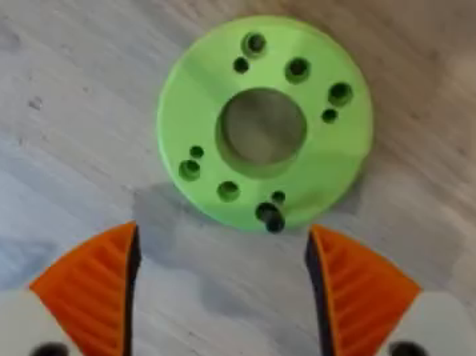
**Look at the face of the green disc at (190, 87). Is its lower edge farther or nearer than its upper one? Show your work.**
Normal (right, down, forward): [-0.08, 0.35, -0.93]
Result: farther

